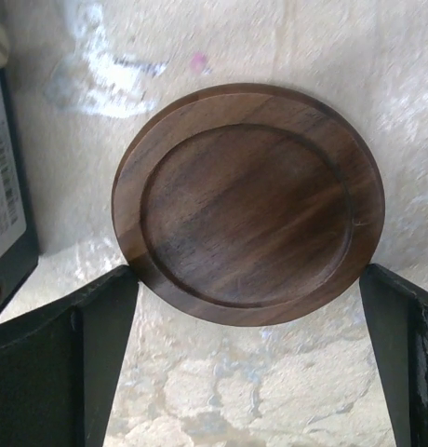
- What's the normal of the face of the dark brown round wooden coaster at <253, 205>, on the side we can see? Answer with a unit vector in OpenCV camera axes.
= (-0.10, 0.46, -0.88)
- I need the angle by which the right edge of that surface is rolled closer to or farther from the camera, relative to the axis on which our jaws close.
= Closer by 1°.
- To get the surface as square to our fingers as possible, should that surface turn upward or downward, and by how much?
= Turn it down by 23°.
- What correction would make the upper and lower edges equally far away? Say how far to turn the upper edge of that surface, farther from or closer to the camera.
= Turn it farther from the camera by 25°.
